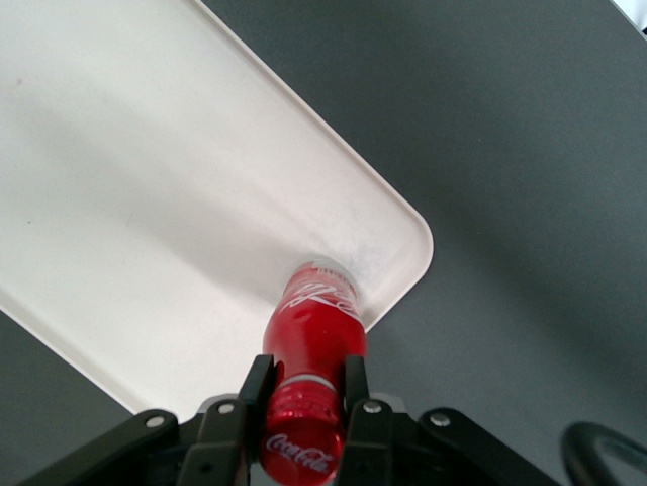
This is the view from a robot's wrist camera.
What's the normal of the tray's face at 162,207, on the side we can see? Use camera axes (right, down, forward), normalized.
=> x=0.03, y=0.16, z=-0.99
